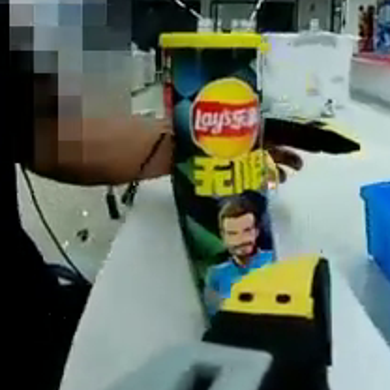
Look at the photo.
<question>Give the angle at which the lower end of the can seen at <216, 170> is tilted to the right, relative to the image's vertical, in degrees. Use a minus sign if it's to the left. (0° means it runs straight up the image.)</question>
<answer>4</answer>
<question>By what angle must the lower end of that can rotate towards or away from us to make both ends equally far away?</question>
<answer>Turn it 20 degrees towards us.</answer>
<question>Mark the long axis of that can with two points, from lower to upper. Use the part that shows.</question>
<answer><236, 308> and <217, 31></answer>
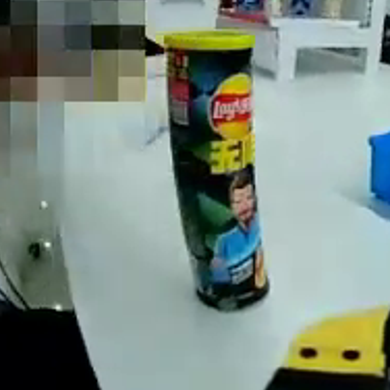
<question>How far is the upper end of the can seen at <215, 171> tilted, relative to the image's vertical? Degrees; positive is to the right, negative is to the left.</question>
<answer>-4</answer>
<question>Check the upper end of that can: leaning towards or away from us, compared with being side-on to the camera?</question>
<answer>Towards.</answer>
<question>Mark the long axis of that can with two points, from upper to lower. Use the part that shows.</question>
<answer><215, 31> and <234, 309></answer>
